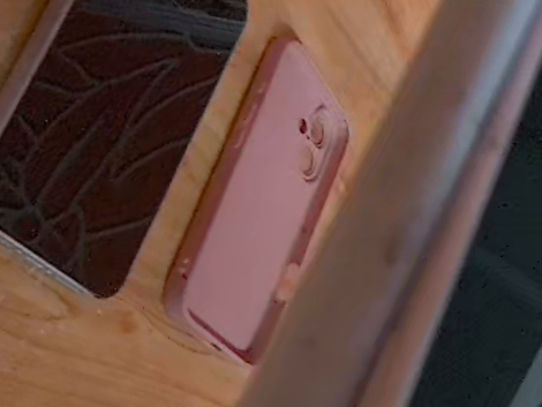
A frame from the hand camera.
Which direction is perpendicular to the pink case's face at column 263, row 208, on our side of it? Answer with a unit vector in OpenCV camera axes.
(0.83, 0.14, -0.54)
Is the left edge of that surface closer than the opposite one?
Yep.
